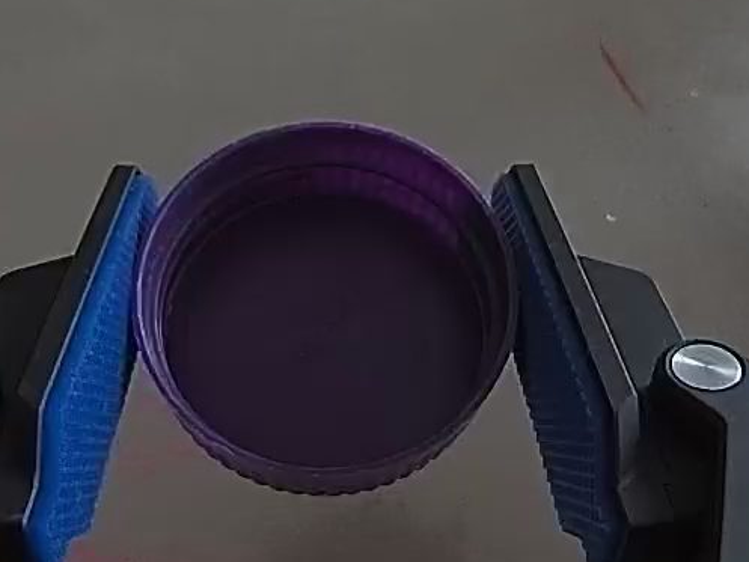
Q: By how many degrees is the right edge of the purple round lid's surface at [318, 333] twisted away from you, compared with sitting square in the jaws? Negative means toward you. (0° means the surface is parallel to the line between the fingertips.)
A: -3
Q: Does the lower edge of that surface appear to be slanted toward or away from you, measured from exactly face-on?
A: toward me
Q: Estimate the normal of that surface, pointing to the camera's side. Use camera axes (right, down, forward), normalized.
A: [0.01, -0.41, -0.91]
